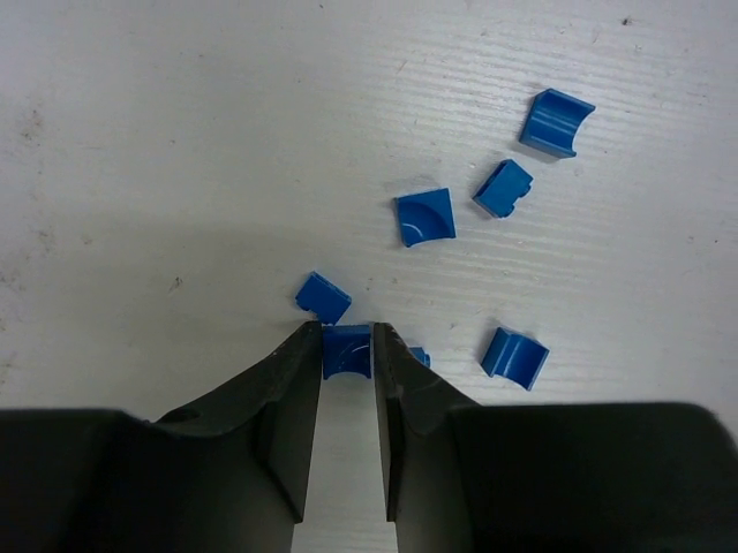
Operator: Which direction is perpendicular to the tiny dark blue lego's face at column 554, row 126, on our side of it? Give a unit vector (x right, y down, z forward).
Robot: (0.03, 0.18, -0.98)
